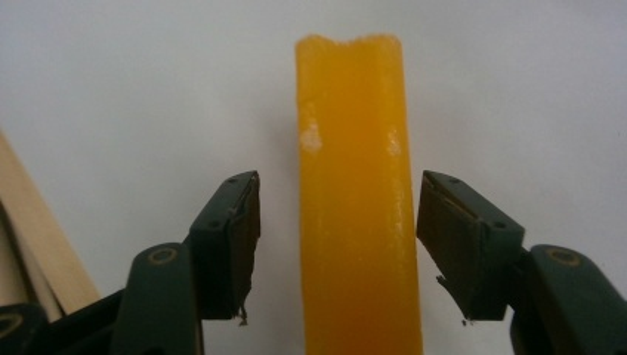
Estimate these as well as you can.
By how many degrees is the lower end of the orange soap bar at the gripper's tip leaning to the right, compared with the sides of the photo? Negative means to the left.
4
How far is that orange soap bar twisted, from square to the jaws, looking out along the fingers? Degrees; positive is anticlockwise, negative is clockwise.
3
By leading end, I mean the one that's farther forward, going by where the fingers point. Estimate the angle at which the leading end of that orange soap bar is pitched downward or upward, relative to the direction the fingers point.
up by 64 degrees
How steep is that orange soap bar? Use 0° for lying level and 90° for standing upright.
3 degrees
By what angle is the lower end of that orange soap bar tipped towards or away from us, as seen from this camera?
towards by 7 degrees
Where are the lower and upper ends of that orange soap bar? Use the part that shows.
(366, 354) and (345, 32)
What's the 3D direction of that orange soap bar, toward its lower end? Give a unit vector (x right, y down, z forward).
x=0.05, y=0.99, z=-0.14
